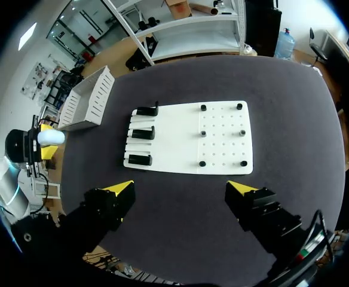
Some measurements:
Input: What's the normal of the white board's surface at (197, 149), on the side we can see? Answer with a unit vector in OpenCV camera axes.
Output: x=-0.33, y=-0.23, z=-0.91
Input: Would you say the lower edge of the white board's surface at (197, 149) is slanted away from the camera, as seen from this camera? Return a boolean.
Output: False
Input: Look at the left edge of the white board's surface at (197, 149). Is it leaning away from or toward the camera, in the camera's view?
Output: Away
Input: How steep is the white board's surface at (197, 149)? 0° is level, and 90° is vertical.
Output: 0°
